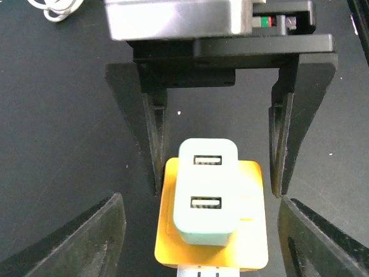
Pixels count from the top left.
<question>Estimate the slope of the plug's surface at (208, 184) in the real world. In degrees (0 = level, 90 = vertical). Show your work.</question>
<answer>Normal (right, down, forward): x=-0.11, y=-0.41, z=-0.90
Up: x=-0.09, y=-0.48, z=-0.87
Result: 5°</answer>
